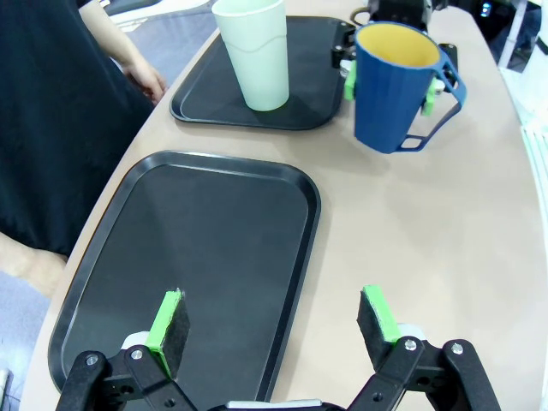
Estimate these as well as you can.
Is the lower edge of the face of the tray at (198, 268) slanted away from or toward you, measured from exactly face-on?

Toward.

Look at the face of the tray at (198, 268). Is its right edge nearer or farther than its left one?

Nearer.

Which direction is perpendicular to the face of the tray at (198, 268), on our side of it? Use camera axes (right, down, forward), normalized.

(-0.13, -0.52, -0.85)

